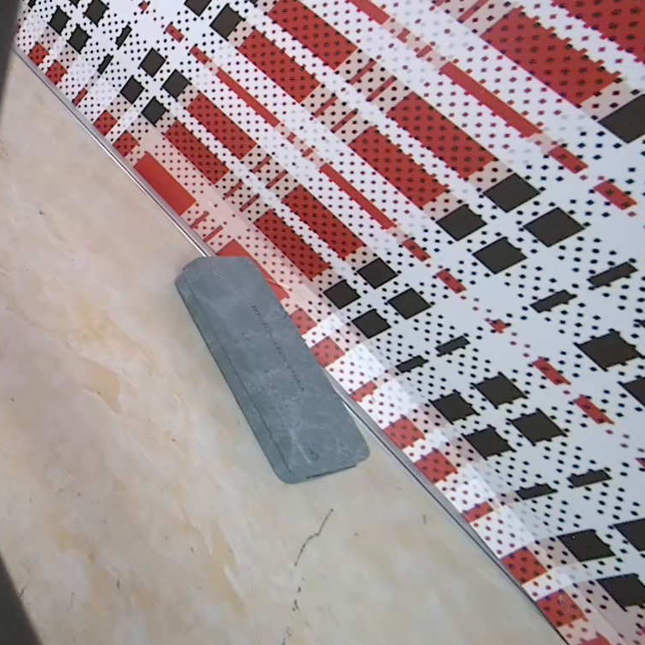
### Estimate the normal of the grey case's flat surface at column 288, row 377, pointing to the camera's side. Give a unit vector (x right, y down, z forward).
x=0.67, y=-0.50, z=-0.55

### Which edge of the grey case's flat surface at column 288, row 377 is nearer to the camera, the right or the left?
Left.

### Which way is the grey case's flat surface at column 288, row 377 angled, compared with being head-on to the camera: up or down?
Up.

